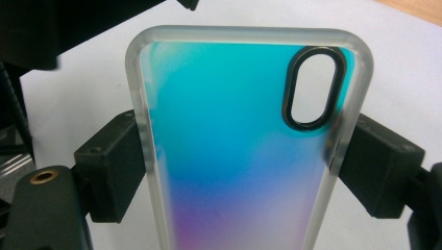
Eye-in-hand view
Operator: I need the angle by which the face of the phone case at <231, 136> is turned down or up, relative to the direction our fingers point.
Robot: Down by 11°
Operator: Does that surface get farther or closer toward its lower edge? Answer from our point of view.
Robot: Farther
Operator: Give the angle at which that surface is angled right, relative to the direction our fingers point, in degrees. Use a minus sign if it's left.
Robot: -1
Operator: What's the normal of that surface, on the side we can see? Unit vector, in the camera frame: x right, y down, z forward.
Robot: x=-0.02, y=0.49, z=-0.87
